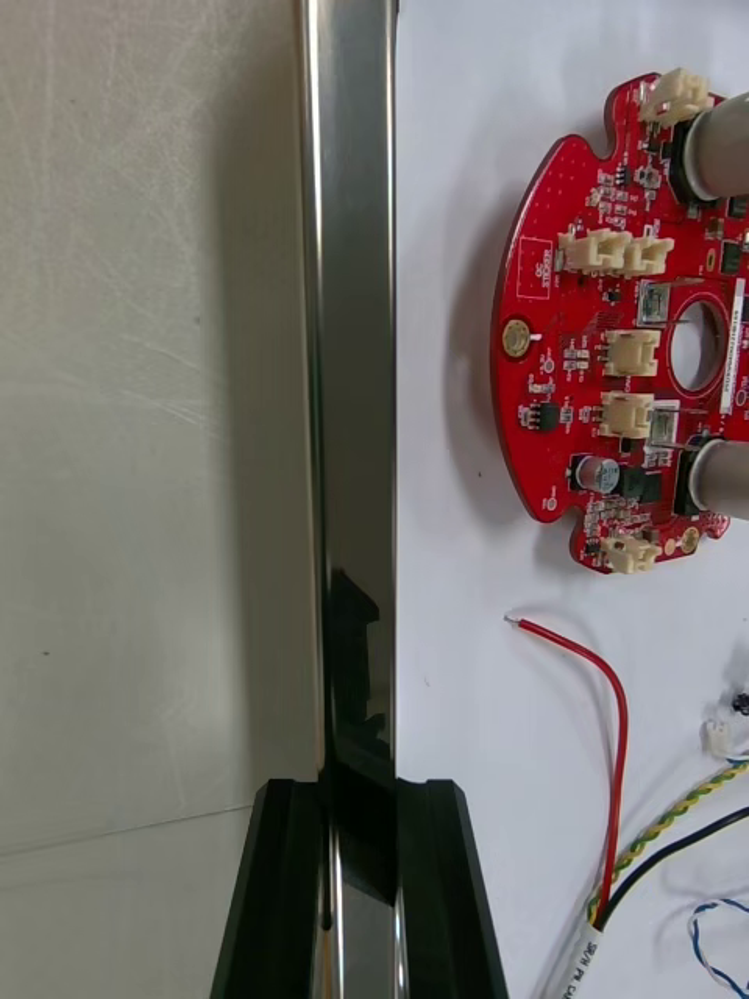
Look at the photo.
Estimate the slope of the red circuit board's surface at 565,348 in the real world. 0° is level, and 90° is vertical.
4°

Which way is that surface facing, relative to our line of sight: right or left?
right

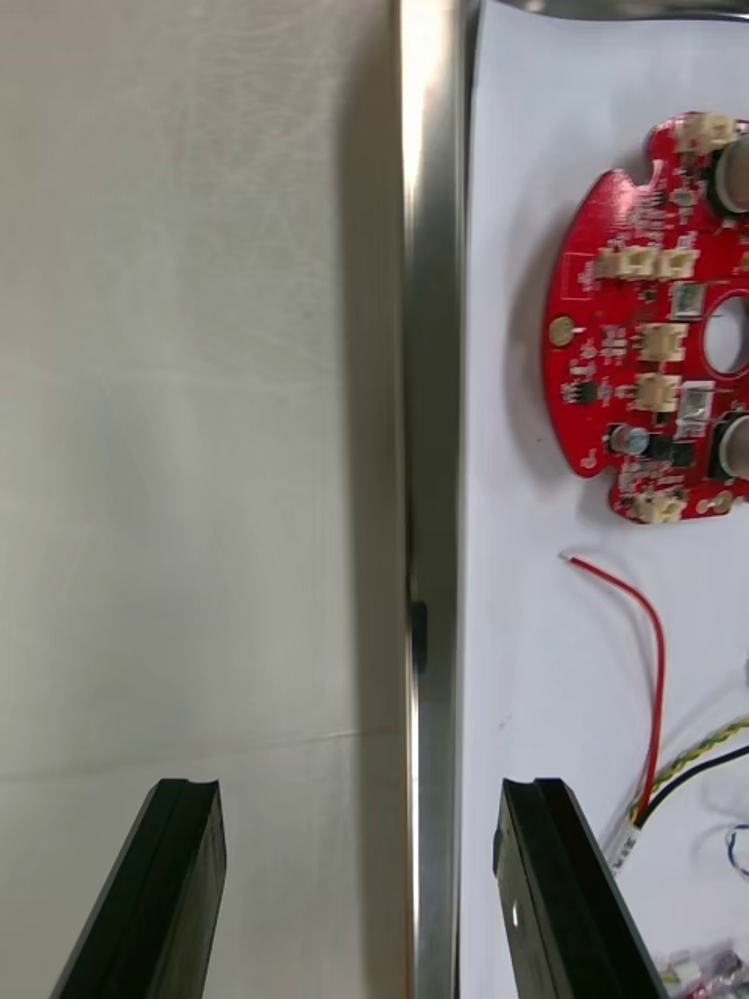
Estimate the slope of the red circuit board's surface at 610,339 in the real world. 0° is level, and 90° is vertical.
4°

